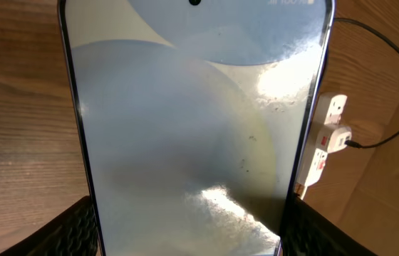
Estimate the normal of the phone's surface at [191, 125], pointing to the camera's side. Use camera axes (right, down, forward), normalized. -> [0.07, 0.34, -0.94]
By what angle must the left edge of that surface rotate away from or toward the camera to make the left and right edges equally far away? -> turn it 2° away from the camera
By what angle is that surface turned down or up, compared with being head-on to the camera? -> 19° down
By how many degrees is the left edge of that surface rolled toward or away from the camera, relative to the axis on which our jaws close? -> 0°
